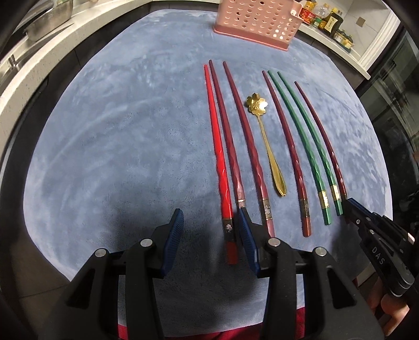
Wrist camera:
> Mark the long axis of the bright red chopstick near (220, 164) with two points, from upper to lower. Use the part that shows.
(205, 64) and (232, 265)
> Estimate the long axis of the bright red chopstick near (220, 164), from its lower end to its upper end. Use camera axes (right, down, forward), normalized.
[-0.10, -0.94, 0.33]
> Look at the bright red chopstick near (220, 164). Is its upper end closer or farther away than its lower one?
Farther away
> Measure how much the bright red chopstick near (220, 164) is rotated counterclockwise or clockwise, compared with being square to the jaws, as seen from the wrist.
7 deg CCW
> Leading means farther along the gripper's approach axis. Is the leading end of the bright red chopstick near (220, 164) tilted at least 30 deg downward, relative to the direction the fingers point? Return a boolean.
False
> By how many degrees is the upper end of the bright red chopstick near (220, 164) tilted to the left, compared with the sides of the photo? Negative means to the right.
8
